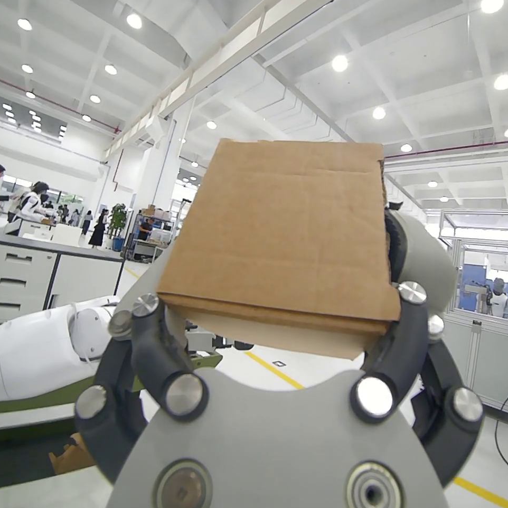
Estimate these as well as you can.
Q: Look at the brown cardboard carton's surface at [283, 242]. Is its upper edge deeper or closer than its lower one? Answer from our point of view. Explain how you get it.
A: Normal (right, down, forward): (-0.19, -0.45, -0.87)
Result: Deeper
